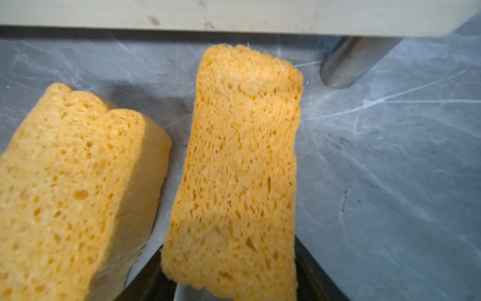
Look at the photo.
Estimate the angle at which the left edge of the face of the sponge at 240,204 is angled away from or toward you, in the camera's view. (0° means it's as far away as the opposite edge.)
2 degrees toward

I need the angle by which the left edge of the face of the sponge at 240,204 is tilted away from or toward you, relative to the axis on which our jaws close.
1 degree away

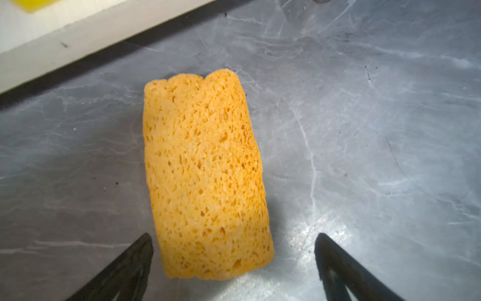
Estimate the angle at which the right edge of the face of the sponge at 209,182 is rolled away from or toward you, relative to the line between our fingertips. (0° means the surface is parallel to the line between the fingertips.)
3 degrees toward

